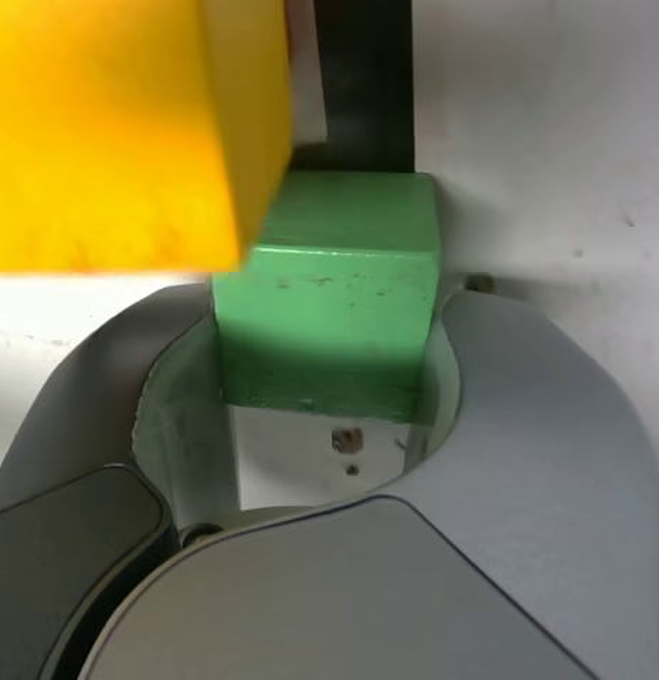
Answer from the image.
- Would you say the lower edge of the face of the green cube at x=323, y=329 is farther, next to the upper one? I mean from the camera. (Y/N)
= Y
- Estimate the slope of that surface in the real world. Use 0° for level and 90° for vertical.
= 4 degrees
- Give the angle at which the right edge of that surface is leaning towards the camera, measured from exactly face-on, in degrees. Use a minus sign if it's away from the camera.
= 5
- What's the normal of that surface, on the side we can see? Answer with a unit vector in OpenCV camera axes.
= (-0.07, 0.54, -0.84)
